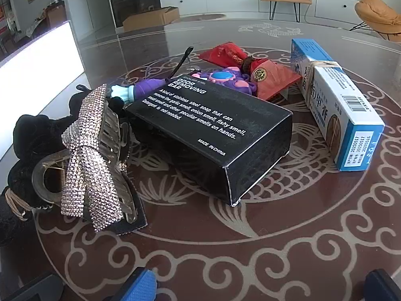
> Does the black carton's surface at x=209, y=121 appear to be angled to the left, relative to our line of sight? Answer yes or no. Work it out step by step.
Normal (right, down, forward): x=-0.19, y=-0.73, z=-0.66
Result: Yes
